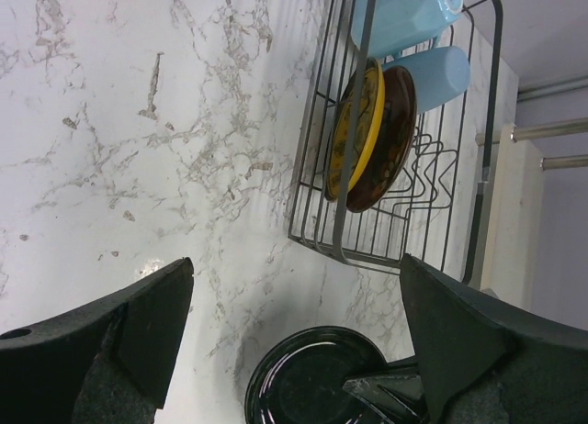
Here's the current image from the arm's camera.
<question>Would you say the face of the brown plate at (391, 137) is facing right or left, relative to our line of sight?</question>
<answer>left</answer>
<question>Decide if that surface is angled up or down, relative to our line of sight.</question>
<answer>up</answer>
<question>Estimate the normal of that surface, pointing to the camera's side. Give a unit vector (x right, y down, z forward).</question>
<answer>[-0.75, -0.11, -0.65]</answer>
